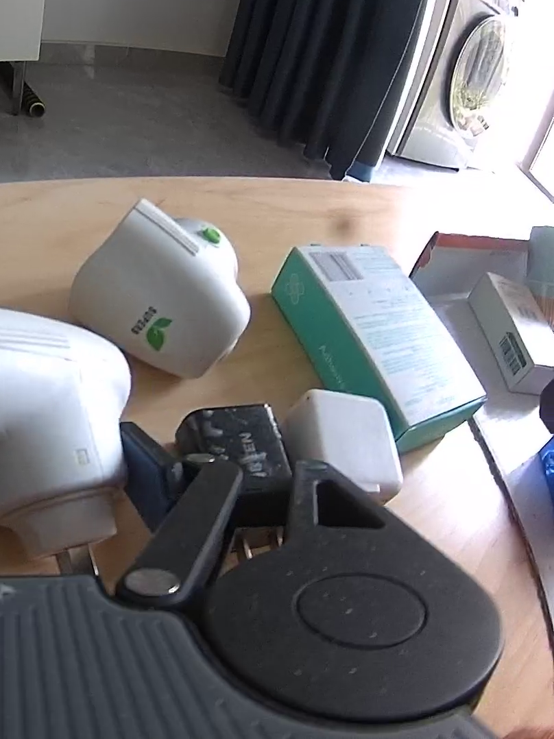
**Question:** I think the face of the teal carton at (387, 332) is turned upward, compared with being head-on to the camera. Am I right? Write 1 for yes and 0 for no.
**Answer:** 1

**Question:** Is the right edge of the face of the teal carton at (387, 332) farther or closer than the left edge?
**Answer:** Farther

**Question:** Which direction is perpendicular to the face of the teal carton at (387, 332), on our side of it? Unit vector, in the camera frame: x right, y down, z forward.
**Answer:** (0.43, -0.59, -0.68)

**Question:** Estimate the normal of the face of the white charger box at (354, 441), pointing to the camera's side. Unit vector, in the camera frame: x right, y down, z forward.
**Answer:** (0.44, -0.60, -0.67)

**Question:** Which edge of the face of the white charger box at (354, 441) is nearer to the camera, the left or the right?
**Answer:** Left

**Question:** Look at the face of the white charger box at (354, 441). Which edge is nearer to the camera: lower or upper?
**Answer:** Lower

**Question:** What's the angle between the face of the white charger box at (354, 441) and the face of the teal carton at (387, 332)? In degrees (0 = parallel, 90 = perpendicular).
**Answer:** 1°

